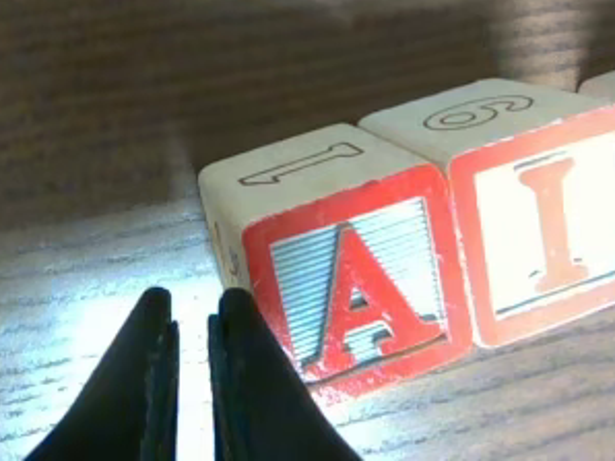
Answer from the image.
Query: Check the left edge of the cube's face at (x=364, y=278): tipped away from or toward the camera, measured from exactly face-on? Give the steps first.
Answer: Normal (right, down, forward): (0.32, 0.24, -0.92)
Result: Toward the camera.
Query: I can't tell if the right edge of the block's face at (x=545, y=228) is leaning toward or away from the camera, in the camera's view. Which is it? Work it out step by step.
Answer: Normal (right, down, forward): (0.34, 0.28, -0.90)
Result: Away from the camera.
